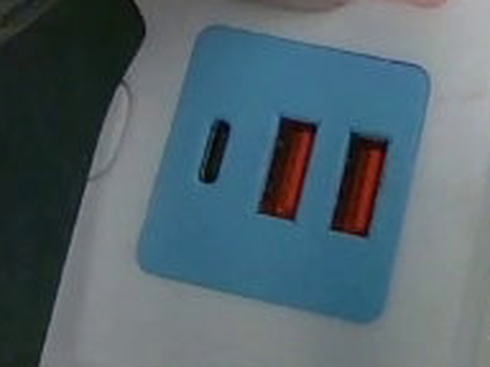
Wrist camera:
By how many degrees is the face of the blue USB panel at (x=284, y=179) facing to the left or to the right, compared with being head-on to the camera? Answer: 14° to the left.
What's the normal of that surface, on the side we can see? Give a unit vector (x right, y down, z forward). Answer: (-0.27, -0.01, -0.96)
